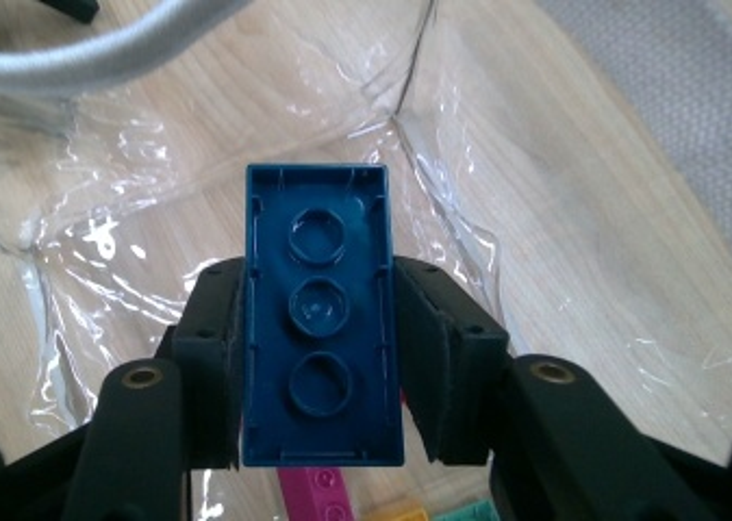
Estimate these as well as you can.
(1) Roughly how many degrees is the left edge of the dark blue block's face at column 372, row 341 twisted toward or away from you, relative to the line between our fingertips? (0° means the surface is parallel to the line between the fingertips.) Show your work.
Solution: Normal (right, down, forward): (0.15, -0.25, -0.96)
Line between the fingertips: (0.98, 0.01, 0.19)
Result: 2° away from me
